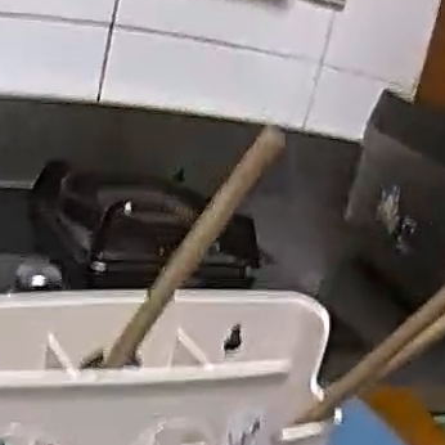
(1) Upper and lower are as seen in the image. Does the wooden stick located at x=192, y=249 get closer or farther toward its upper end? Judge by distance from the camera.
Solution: Closer
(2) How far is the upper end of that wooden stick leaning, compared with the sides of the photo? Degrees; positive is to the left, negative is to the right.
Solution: -35
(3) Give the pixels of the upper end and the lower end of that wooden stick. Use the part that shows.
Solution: x=277, y=129 and x=108, y=370
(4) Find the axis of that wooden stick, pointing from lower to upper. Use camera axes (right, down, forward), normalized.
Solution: (0.56, -0.80, -0.22)
